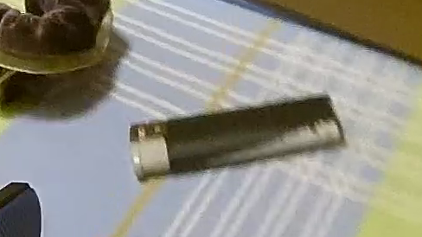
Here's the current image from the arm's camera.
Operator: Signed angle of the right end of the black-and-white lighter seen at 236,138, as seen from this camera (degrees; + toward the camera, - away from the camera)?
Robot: -6
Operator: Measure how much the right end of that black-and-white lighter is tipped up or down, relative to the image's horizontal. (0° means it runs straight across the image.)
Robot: 12 deg up
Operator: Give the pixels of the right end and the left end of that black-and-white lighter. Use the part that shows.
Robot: 340,115 and 131,158
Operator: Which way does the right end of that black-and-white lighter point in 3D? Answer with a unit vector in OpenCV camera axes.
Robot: [0.98, -0.20, 0.08]
